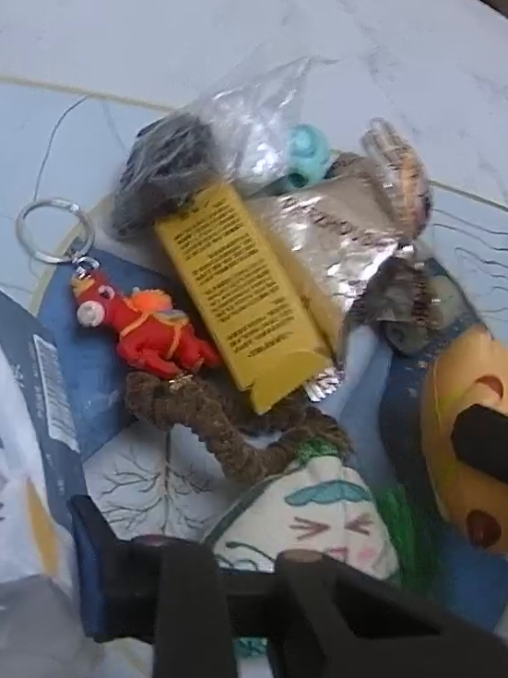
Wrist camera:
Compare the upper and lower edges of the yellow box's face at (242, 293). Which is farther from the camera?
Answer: The upper edge.
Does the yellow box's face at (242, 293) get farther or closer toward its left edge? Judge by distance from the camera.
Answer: Farther.
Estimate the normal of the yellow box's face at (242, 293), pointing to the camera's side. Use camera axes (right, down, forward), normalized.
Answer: x=-0.20, y=-0.16, z=-0.97
